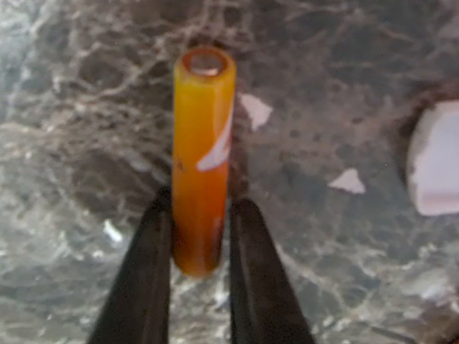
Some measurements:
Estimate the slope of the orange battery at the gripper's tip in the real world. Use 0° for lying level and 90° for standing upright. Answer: 2°
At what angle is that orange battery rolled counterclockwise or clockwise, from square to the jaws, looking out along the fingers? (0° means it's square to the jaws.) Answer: 2° clockwise
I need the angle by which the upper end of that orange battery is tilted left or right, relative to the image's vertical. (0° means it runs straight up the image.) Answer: 2° right
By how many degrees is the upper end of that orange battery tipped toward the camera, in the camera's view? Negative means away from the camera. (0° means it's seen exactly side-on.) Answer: 43
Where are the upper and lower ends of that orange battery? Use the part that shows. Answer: (207, 46) and (198, 276)
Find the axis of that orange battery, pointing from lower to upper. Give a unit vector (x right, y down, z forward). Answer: [0.06, -0.73, -0.68]
